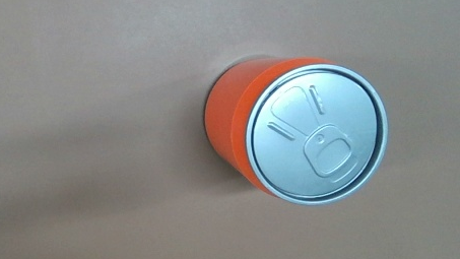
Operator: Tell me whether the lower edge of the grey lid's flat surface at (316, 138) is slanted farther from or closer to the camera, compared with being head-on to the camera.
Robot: farther
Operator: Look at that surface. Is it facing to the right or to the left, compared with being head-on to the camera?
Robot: right
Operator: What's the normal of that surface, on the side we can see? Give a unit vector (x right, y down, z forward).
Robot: (0.30, 0.17, -0.94)
